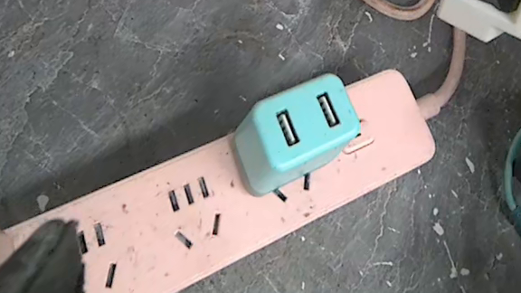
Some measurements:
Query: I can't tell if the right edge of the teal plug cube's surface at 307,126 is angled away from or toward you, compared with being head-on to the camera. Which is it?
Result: away
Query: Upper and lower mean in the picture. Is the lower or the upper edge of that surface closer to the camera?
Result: lower
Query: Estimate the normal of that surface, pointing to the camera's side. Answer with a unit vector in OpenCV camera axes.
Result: [0.25, -0.20, -0.95]
